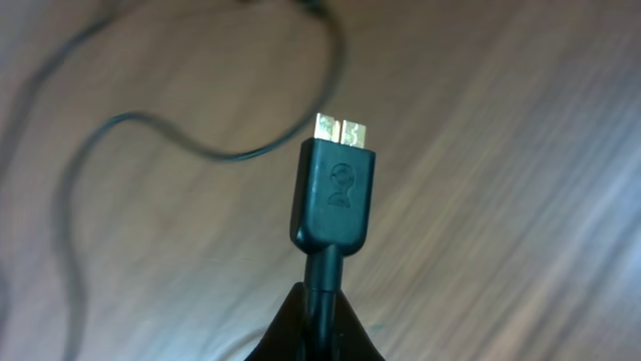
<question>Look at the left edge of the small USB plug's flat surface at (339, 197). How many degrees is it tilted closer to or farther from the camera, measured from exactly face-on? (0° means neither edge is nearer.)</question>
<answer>closer by 18 degrees</answer>
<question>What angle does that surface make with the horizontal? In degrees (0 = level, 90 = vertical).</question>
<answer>30 degrees</answer>
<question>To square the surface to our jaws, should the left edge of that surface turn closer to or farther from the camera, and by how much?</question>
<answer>turn it farther from the camera by 15 degrees</answer>
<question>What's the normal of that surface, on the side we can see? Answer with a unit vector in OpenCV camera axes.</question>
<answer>(0.26, -0.16, -0.95)</answer>
